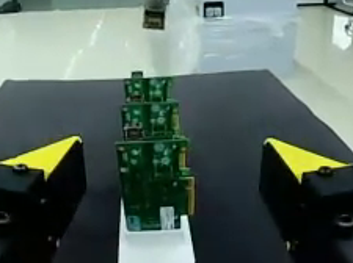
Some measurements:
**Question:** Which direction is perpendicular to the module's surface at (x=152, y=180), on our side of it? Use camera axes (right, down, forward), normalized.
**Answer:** x=0.12, y=0.50, z=-0.86

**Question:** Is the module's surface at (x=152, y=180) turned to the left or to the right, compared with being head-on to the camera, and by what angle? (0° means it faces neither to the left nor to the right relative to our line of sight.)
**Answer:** Right by 4°.

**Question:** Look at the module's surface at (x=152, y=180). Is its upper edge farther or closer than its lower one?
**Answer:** Closer.

